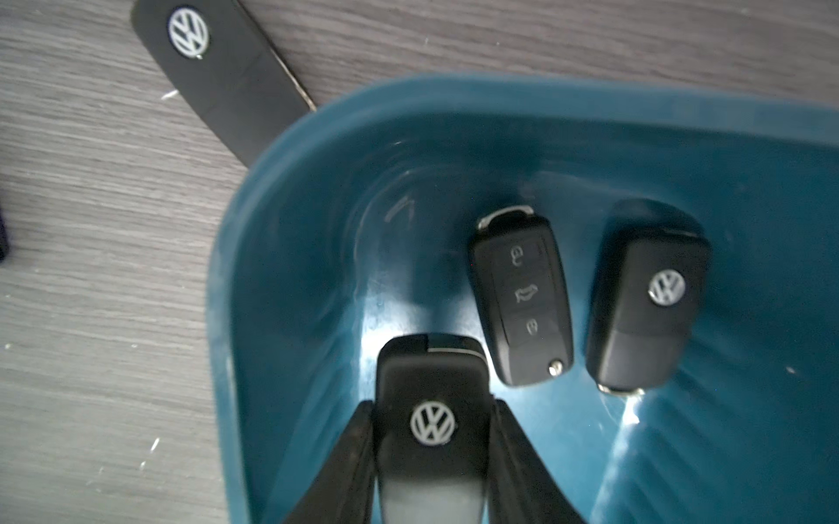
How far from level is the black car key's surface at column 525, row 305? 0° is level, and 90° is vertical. 4°
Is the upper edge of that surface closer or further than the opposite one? Closer
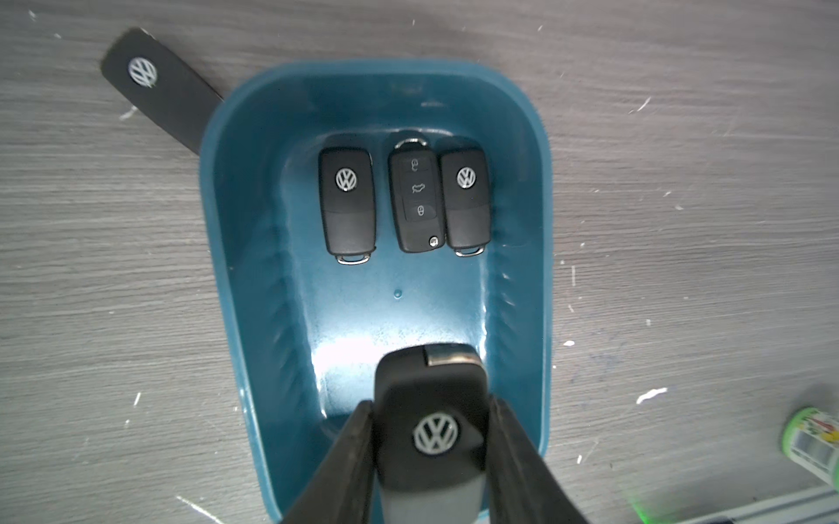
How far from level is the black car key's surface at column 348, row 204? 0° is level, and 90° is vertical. 3°
